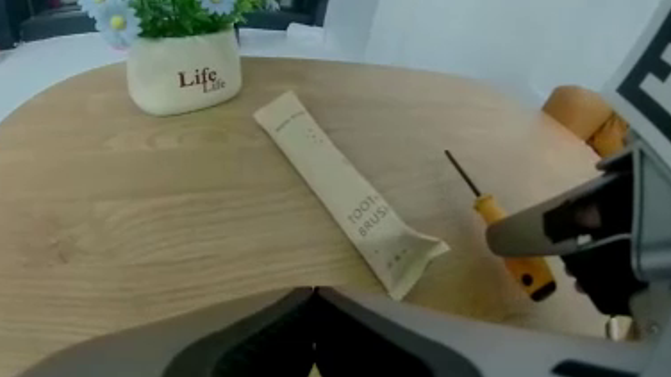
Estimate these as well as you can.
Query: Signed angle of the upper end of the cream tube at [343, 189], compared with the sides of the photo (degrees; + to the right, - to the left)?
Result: -39
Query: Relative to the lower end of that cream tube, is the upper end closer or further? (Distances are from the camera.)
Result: Further
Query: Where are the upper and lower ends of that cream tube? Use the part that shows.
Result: [271, 99] and [418, 284]
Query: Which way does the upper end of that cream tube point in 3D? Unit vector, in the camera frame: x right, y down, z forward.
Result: [-0.54, -0.69, 0.48]
